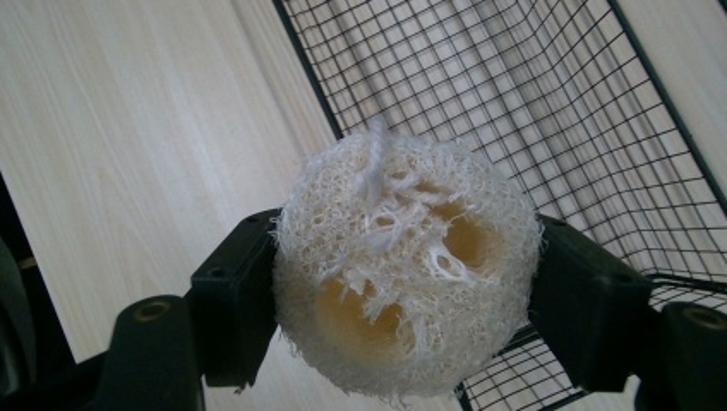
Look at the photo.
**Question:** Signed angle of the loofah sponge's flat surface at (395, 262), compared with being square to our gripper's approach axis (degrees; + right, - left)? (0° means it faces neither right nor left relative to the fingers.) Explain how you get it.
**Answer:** Normal (right, down, forward): x=0.00, y=0.17, z=-0.99
Fingers: x=-0.01, y=-0.31, z=0.95
Result: -1

